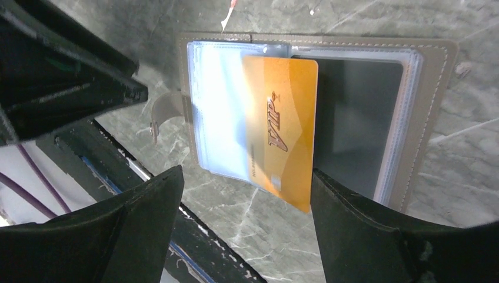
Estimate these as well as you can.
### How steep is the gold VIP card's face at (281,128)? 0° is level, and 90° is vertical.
16°

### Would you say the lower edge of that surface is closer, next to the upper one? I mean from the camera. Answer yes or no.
no

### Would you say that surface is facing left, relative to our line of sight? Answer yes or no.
yes

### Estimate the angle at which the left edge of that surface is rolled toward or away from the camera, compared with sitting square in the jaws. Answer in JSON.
{"direction": "away", "degrees": 43}

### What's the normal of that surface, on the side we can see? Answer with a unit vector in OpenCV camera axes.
(-0.69, 0.34, -0.64)

